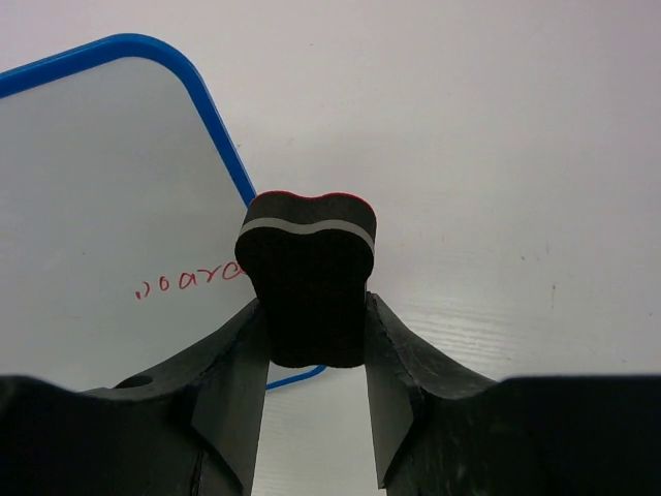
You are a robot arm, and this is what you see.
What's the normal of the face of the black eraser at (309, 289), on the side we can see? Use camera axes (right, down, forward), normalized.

(-0.04, 0.65, -0.76)

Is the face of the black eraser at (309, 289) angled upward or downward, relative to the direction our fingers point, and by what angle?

Up by 9°.

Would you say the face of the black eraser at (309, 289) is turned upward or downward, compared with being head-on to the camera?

Down.

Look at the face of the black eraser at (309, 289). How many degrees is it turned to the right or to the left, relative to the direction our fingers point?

Left by 2°.

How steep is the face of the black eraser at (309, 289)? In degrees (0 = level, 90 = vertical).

56°.

